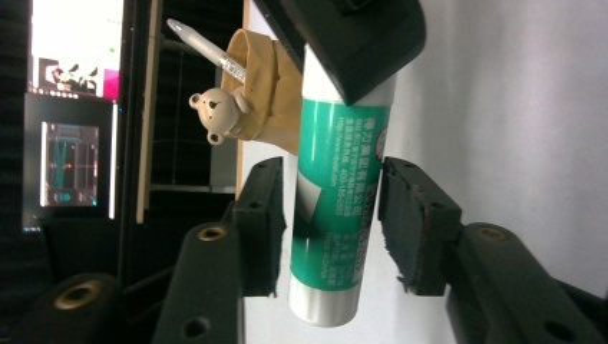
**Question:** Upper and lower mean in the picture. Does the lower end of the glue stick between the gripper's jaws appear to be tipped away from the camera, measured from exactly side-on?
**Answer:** yes

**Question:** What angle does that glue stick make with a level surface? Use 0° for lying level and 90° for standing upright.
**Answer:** 10°

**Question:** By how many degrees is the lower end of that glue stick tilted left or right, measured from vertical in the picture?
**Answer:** left by 6°

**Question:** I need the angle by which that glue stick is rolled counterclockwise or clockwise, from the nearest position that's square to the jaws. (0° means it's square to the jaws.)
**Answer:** clockwise by 4°

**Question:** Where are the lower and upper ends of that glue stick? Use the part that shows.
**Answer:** [320, 326] and [351, 49]

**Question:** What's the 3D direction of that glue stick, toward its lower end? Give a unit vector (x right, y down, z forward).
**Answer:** [-0.07, 0.93, 0.35]

